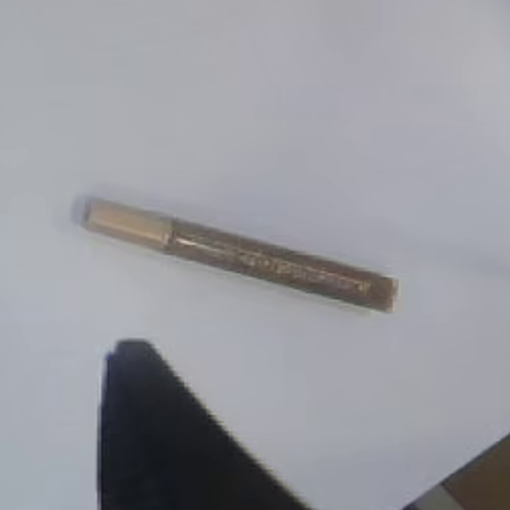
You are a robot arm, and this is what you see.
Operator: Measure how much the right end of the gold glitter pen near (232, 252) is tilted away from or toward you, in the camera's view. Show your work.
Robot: Ends: right (395, 296); left (83, 212)
Axis, left to right (right, down, forward): x=0.89, y=0.24, z=0.38
Result: 22 deg away from me.
